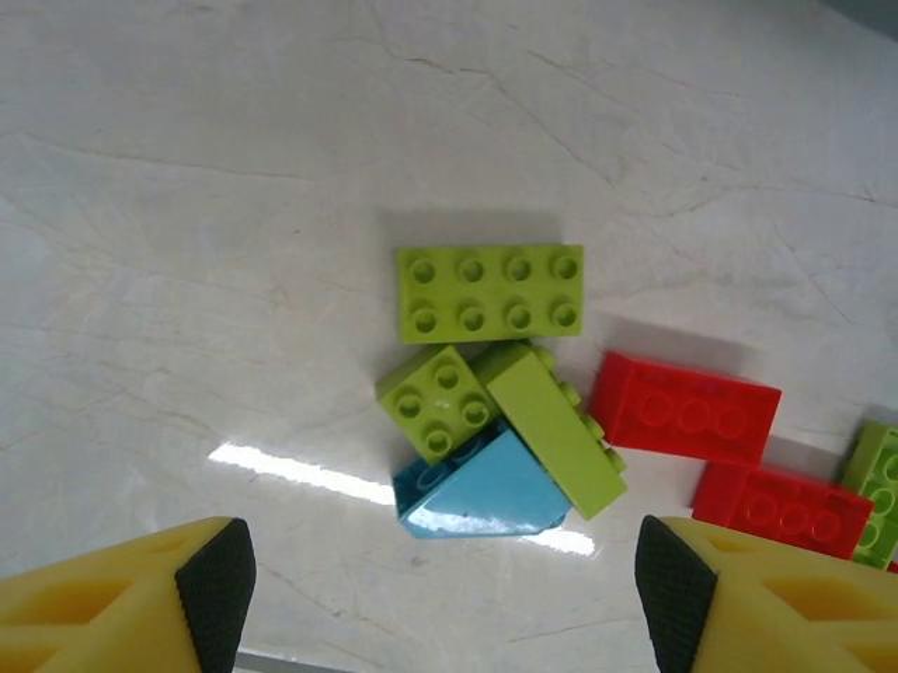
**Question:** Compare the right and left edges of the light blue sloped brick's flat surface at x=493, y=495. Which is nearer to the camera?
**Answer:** the left edge

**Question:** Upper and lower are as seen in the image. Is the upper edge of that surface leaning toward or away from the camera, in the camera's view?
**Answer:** toward

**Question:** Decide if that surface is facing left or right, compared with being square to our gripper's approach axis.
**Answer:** right

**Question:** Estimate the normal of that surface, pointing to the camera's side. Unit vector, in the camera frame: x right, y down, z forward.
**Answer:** x=0.18, y=0.18, z=-0.97

